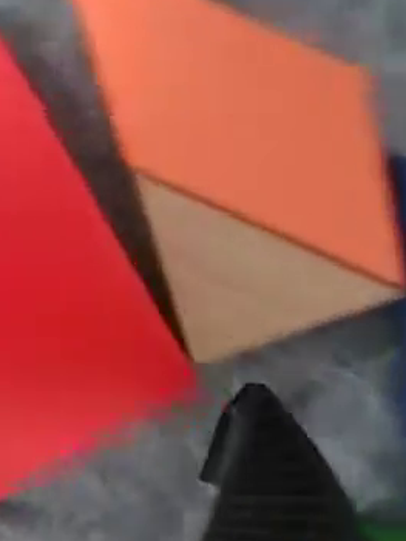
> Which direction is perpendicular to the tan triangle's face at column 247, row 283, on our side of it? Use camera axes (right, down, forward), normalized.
(0.30, 0.32, -0.90)
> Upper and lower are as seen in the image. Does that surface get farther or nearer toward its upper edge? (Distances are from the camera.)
Nearer
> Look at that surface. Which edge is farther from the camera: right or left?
The right edge
